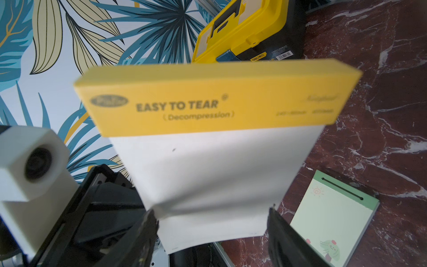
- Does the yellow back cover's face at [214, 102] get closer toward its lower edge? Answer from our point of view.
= nope
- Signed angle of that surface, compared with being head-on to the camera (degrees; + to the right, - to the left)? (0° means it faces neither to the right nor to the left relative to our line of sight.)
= 6
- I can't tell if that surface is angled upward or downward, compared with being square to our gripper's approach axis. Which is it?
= down
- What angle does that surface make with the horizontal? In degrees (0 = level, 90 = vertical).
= 77 deg
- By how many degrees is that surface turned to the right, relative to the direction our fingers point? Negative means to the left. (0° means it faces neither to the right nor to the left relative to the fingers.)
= 4
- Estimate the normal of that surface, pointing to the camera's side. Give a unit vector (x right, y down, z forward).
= x=0.09, y=0.62, z=-0.78
